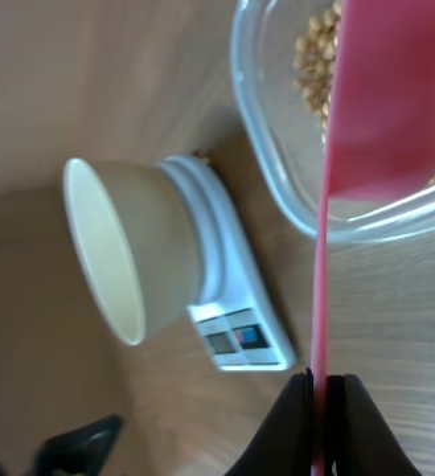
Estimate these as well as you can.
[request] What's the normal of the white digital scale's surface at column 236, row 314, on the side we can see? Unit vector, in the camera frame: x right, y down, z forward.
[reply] [-0.82, 0.36, -0.44]
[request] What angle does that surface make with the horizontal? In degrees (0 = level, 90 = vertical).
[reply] 6 degrees.
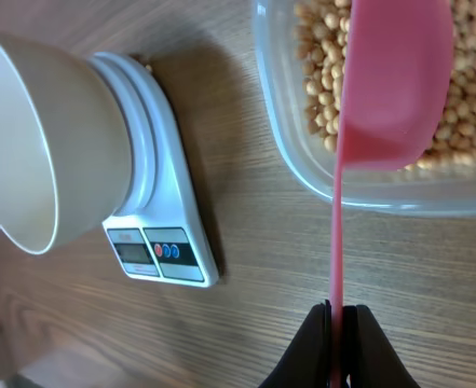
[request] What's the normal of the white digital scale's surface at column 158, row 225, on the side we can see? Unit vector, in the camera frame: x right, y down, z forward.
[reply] [-0.69, 0.35, -0.64]
